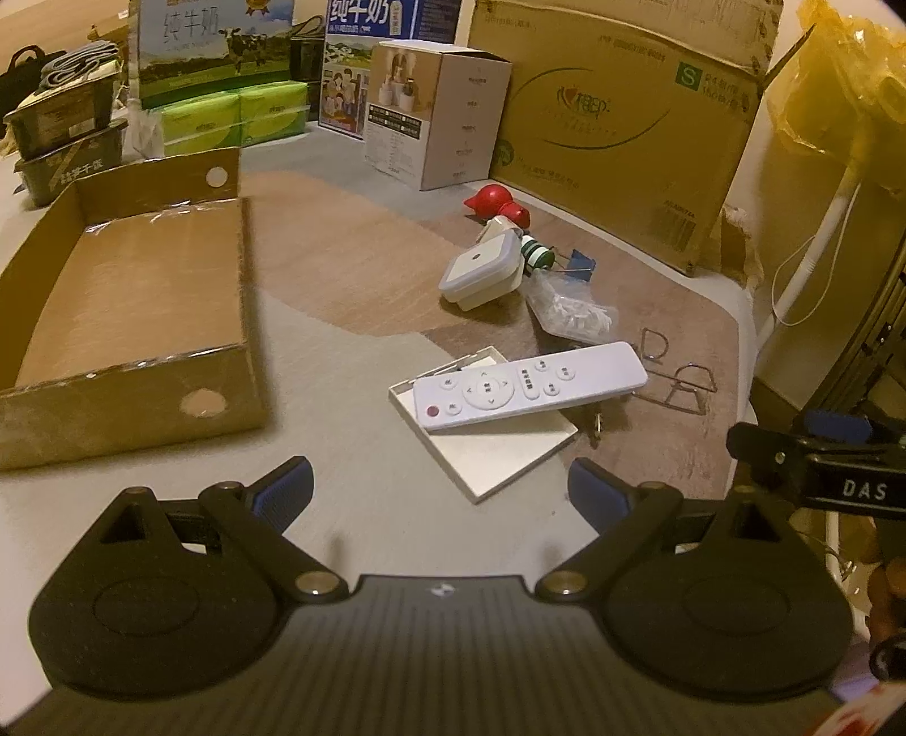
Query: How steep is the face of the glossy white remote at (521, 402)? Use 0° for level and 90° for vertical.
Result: 16°
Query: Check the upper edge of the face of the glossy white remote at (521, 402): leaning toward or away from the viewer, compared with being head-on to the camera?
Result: Away
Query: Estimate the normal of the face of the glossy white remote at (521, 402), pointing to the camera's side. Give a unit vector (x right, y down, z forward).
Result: x=-0.07, y=-0.60, z=-0.79
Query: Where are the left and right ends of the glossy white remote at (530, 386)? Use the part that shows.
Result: (415, 408) and (644, 361)
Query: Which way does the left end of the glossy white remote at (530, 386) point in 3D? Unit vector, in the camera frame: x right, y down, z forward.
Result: x=-0.98, y=0.18, z=-0.05
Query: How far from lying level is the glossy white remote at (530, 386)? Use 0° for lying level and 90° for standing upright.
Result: 15°
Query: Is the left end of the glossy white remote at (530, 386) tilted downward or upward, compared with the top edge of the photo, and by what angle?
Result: Down by 12°
